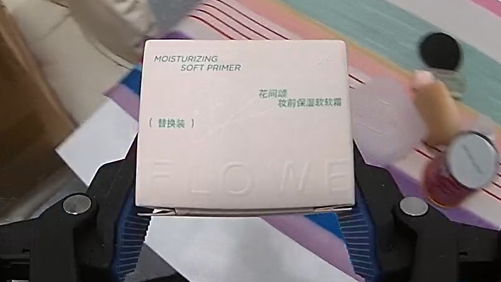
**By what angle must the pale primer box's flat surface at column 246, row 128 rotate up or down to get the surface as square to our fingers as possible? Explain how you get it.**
Normal (right, down, forward): [0.03, -0.05, -1.00]
Fingers: [-0.03, -0.51, 0.86]
Result: Turn it down by 34°

